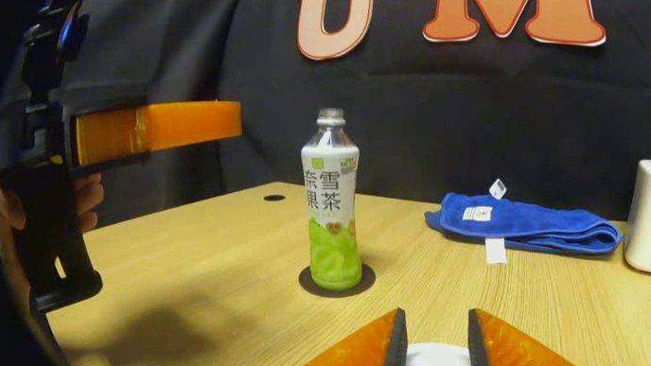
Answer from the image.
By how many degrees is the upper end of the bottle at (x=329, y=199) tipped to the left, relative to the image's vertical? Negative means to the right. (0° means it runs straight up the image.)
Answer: 3
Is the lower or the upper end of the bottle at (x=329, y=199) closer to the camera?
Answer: The upper end.
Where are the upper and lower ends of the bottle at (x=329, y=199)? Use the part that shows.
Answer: (x=328, y=108) and (x=339, y=290)
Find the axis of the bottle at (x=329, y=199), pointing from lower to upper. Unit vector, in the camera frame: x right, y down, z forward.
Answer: x=-0.04, y=-0.97, z=-0.25
